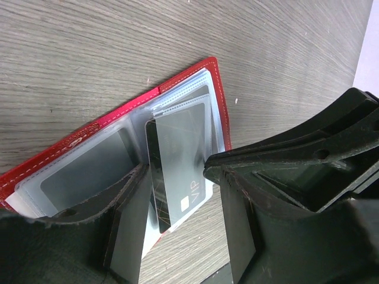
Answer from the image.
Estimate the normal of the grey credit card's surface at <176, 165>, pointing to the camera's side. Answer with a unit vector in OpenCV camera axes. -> x=0.71, y=0.20, z=-0.67
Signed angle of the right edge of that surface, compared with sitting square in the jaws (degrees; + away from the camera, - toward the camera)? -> 45
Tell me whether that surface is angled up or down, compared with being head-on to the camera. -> Down.
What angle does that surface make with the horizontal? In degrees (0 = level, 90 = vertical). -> 0°.
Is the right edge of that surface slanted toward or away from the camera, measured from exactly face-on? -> Away from the camera.
